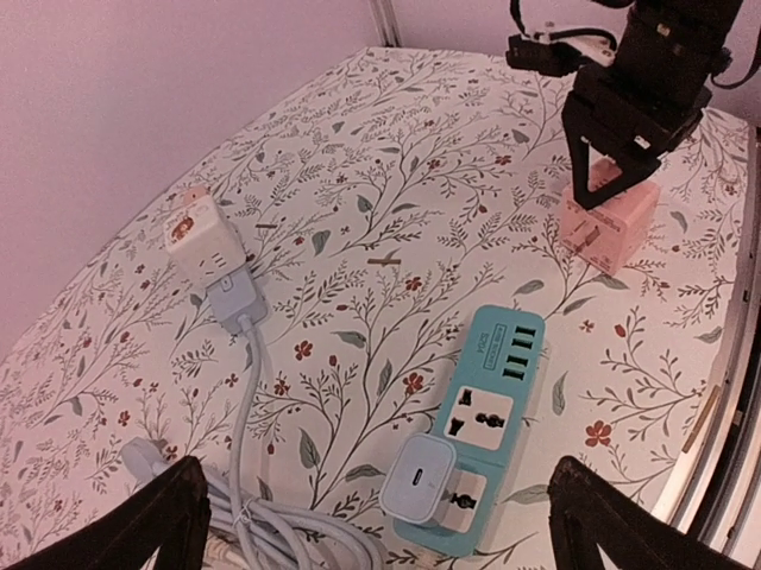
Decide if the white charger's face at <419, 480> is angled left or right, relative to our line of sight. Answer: left
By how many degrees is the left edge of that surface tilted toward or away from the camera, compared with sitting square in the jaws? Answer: away from the camera by 14°
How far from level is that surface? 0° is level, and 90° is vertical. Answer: 1°
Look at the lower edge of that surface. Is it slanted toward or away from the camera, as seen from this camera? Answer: toward the camera
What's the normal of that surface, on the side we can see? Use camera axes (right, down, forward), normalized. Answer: [-0.24, -0.60, -0.77]
